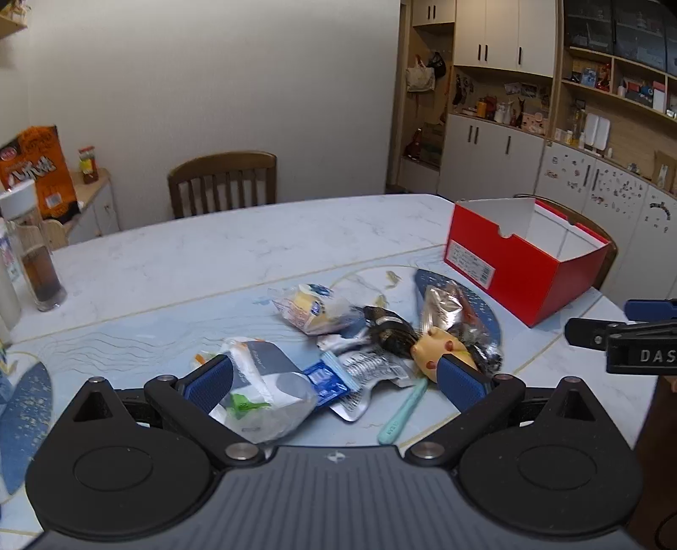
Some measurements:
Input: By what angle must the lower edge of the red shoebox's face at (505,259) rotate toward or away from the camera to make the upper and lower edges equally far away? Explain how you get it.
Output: Normal (right, down, forward): (-0.89, 0.20, -0.41)
Result: turn it 11° toward the camera
